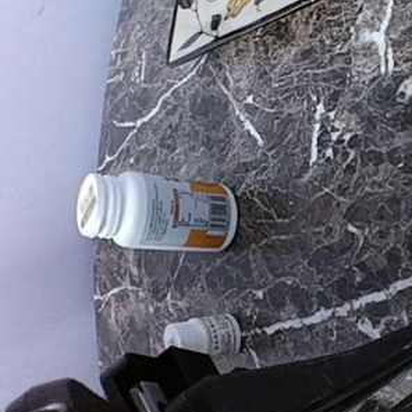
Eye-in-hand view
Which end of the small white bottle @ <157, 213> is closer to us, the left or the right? the left end
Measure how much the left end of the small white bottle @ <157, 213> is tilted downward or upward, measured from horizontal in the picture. upward by 6°
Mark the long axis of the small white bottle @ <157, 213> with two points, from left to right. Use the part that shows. <77, 204> and <237, 221>
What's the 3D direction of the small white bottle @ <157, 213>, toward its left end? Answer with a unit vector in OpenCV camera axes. [-0.90, -0.09, -0.43]
